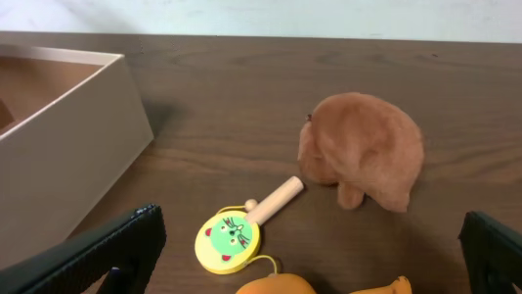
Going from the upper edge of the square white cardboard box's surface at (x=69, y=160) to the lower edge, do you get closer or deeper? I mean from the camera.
Deeper.
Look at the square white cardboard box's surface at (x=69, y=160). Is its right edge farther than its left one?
Yes.
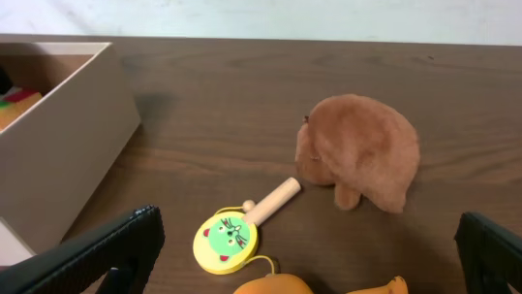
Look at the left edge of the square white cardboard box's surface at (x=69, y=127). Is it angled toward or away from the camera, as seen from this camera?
Toward.
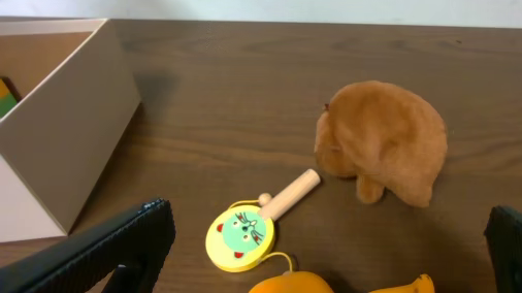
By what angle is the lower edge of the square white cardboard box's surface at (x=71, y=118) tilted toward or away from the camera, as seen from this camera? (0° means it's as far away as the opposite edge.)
Toward by 7 deg.
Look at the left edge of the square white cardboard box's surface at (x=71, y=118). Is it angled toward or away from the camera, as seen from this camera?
Toward.
